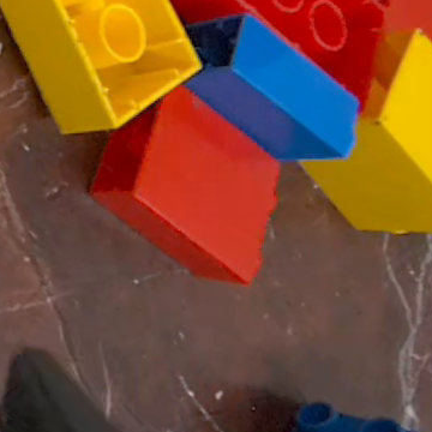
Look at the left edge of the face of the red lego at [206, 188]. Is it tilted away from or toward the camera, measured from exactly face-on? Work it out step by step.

Normal (right, down, forward): (0.72, -0.01, -0.69)
Result: Toward the camera.

